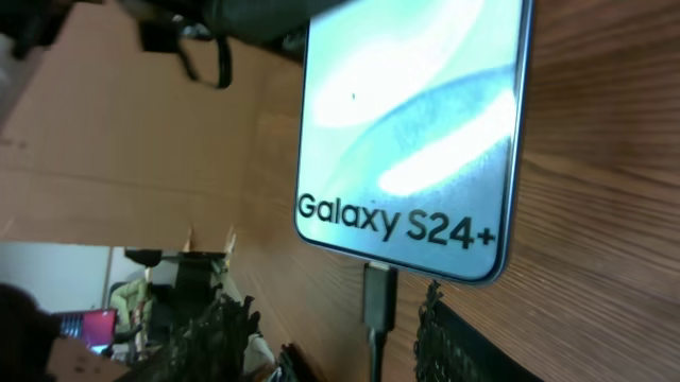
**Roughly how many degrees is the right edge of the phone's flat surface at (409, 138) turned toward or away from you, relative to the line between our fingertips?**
toward me by 36°

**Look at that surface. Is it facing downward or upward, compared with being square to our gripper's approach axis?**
upward

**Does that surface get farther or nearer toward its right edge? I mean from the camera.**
nearer

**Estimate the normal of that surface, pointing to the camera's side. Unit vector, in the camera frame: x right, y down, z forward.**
(-0.59, -0.02, -0.81)

